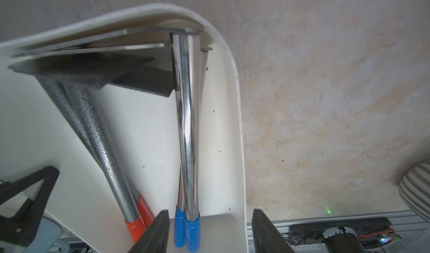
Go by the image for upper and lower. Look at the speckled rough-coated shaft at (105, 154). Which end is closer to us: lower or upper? The upper end
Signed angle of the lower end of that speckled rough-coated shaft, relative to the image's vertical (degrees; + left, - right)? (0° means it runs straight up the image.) -23
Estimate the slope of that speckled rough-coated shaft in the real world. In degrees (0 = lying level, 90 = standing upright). 3 deg
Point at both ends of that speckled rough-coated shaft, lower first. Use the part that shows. (133, 221) and (75, 82)
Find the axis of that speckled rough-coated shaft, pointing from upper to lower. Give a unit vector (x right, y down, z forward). (0.00, 0.87, 0.49)
